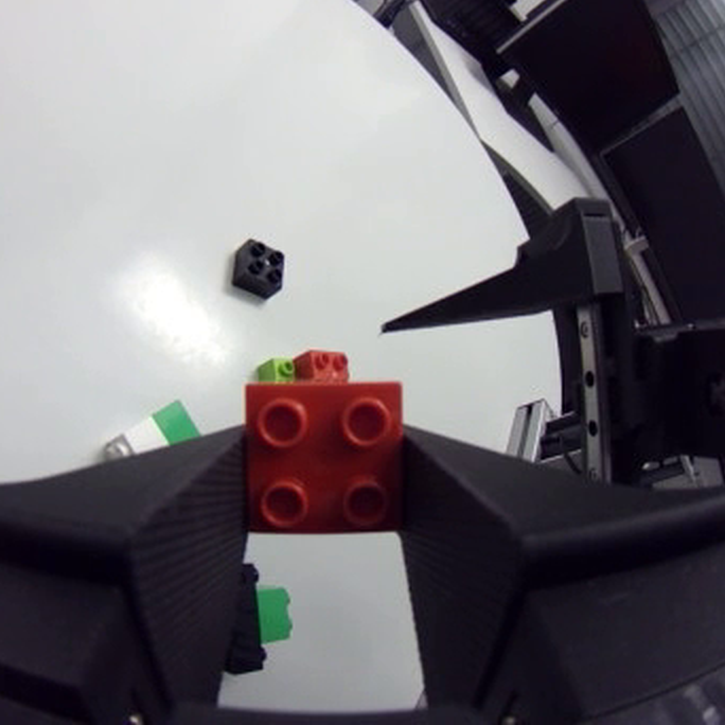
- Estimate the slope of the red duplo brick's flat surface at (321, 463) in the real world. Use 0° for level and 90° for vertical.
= 45 deg
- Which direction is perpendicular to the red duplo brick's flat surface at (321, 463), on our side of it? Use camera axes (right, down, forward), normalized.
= x=0.06, y=-0.04, z=-1.00
